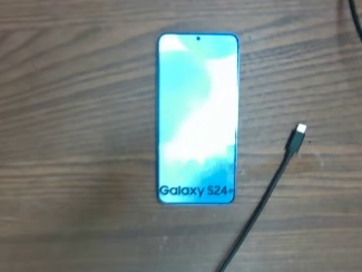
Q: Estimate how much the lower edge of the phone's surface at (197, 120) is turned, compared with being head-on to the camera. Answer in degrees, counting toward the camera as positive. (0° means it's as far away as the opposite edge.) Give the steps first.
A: Normal (right, down, forward): [0.02, -0.03, -1.00]
Result: 4
